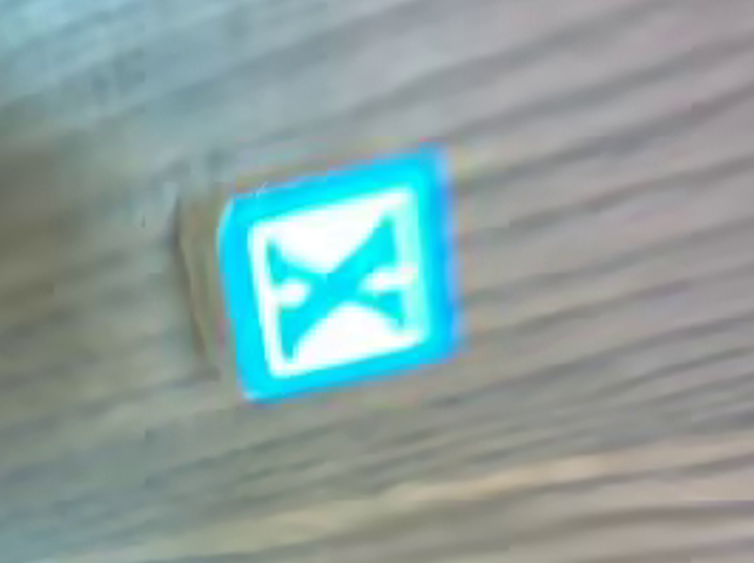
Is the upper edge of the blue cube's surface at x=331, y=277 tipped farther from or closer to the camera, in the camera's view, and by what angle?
Closer to the camera by 8 degrees

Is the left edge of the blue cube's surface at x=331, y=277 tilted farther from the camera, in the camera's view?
No

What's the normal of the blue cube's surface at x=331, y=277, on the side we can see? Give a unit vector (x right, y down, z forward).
(0.37, 0.15, -0.92)

